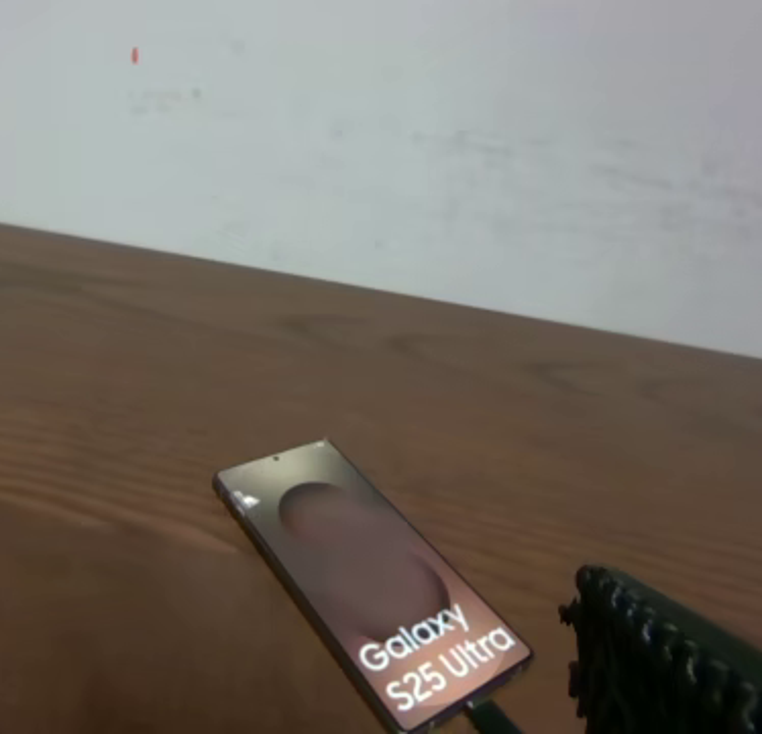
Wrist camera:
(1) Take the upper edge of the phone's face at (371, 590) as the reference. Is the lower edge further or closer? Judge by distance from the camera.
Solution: closer
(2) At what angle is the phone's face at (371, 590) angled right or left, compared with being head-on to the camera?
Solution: right by 15°
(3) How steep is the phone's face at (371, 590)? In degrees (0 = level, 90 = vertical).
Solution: 2°
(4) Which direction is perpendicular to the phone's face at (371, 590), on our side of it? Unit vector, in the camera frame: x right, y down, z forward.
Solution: [0.19, -0.84, -0.51]
